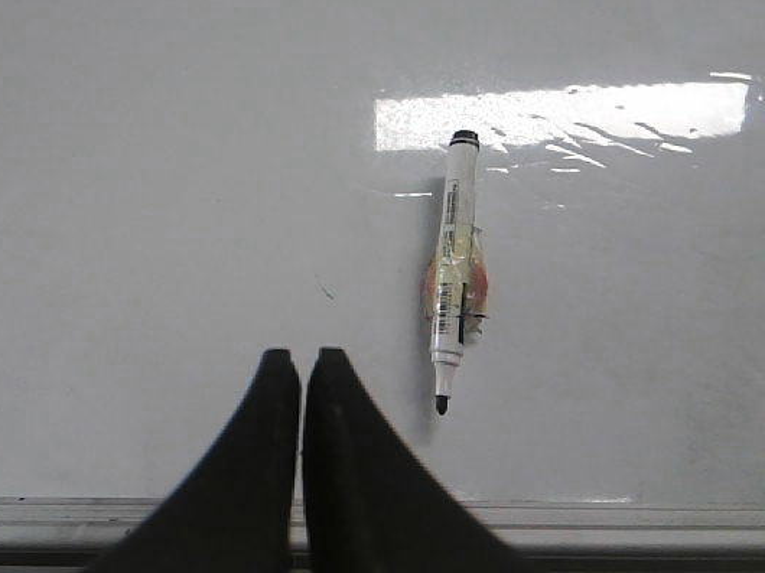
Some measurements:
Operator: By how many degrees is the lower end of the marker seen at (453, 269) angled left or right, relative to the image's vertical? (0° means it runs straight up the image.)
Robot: left by 4°
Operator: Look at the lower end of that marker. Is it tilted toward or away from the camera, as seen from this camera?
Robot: toward the camera
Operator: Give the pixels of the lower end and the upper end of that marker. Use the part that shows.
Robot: (443, 415) and (463, 130)
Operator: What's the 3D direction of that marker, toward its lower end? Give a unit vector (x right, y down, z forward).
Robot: [-0.11, 0.96, -0.25]
